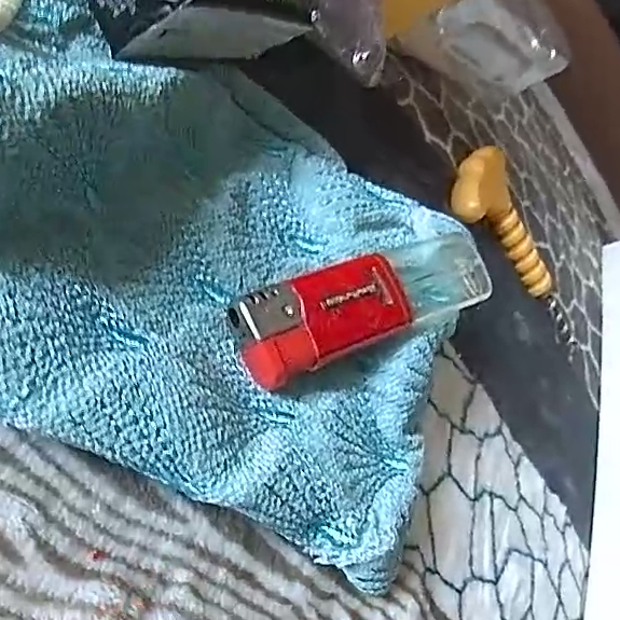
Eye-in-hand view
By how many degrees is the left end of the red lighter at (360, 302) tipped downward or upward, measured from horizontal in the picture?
downward by 20 degrees

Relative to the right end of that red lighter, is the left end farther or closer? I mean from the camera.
closer

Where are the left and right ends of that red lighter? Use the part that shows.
(239, 351) and (483, 261)

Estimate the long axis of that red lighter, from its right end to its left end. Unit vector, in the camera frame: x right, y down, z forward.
[-0.70, 0.28, -0.66]

